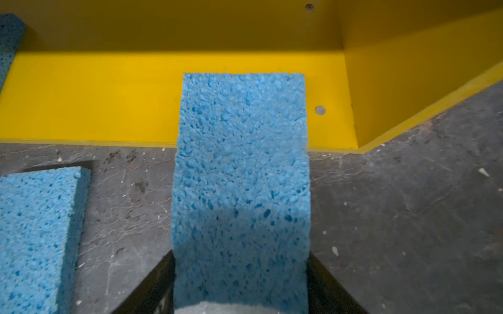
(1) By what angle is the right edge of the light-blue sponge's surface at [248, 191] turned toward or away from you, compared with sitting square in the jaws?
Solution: toward me by 3 degrees
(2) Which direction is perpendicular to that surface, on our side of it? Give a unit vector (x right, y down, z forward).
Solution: [0.01, -0.27, -0.96]
